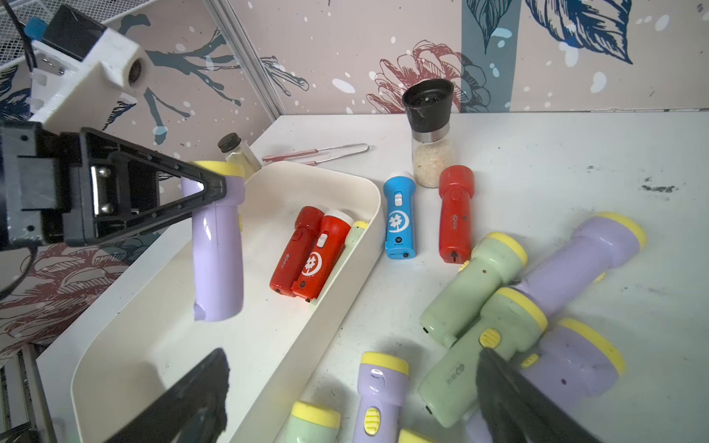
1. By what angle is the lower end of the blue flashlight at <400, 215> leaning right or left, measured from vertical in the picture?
0 degrees
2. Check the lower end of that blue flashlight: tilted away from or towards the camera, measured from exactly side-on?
towards the camera
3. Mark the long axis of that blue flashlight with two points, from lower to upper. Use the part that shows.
<399, 259> and <400, 172>
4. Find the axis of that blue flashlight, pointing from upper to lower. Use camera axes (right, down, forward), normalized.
[-0.10, 0.85, -0.52]
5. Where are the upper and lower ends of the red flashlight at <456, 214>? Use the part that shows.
<458, 165> and <454, 263>
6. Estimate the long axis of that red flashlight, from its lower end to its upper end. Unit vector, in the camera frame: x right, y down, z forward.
[0.25, -0.81, 0.53]
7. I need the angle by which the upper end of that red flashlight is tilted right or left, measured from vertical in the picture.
2 degrees right
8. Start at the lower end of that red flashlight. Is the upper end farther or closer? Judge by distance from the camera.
farther
